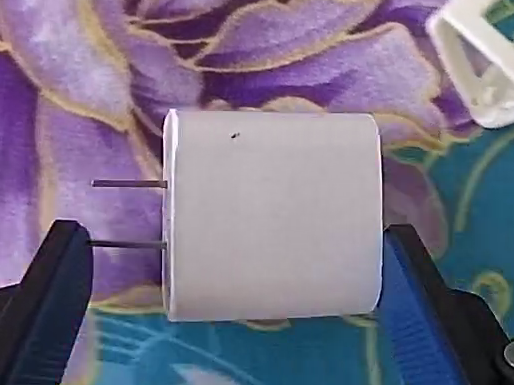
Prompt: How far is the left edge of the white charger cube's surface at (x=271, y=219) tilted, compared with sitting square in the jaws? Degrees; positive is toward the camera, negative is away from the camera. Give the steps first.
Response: Normal (right, down, forward): x=0.20, y=-0.01, z=-0.98
Line between the fingertips: x=1.00, y=0.00, z=0.06
Result: 8

